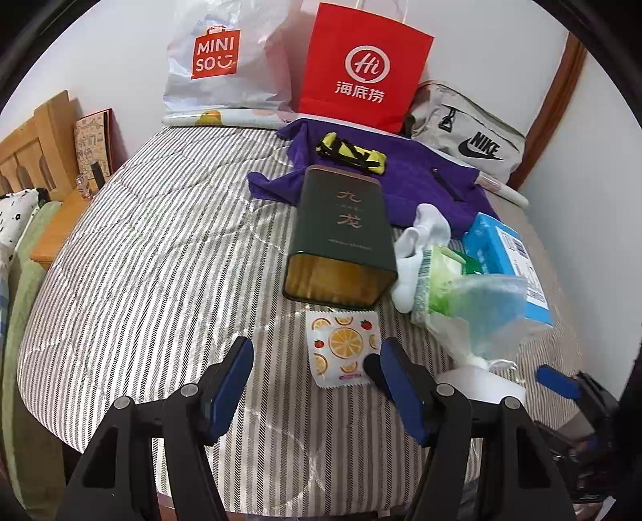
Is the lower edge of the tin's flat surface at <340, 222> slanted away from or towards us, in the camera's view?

Towards

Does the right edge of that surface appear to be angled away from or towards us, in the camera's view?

Away

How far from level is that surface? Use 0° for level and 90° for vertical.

1 degree

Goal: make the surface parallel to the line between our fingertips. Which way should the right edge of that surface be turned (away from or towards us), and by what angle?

Turn it towards us by 10 degrees

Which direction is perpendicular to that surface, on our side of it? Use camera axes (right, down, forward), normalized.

[0.20, -0.61, -0.77]

